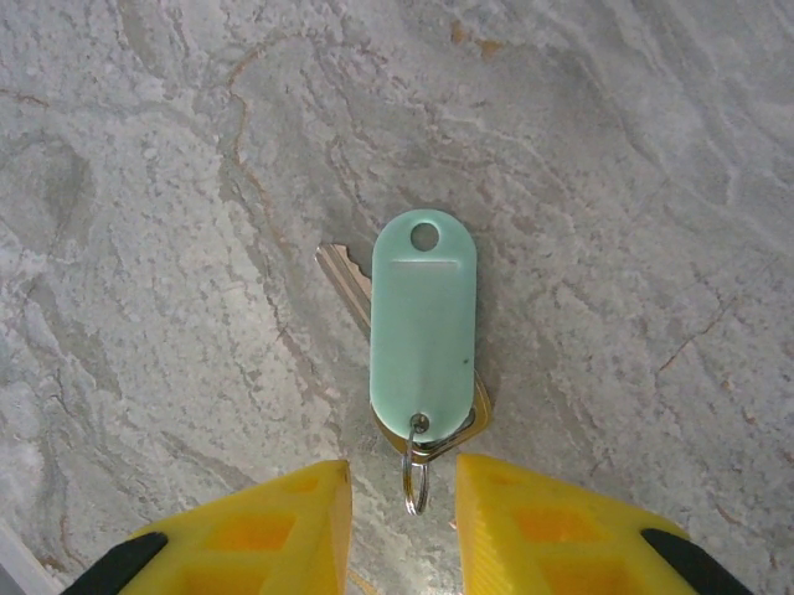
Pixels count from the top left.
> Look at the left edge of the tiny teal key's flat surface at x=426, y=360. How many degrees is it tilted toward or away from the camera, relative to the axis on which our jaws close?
3° away from the camera
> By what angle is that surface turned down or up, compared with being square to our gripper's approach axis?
22° up
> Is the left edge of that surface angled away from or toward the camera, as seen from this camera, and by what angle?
0°
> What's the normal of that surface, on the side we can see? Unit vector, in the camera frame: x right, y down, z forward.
x=-0.05, y=0.06, z=-1.00
